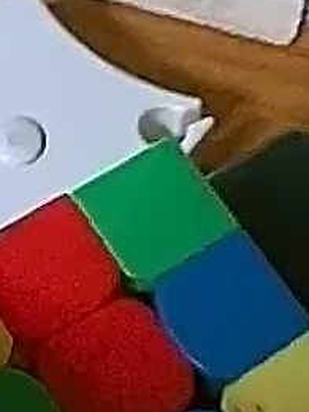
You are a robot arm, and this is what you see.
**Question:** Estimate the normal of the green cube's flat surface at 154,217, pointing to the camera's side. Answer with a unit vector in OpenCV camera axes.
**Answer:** x=0.06, y=-0.42, z=-0.91

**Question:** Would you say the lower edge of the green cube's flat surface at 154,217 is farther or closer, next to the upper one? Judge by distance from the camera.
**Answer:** closer

